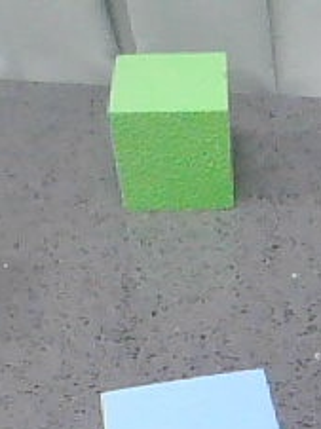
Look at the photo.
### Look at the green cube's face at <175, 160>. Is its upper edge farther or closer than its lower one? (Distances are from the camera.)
Closer.

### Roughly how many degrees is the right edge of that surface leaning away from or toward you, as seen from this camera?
Toward me by 2 deg.

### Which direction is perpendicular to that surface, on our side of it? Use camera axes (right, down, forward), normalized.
x=-0.04, y=0.60, z=-0.80

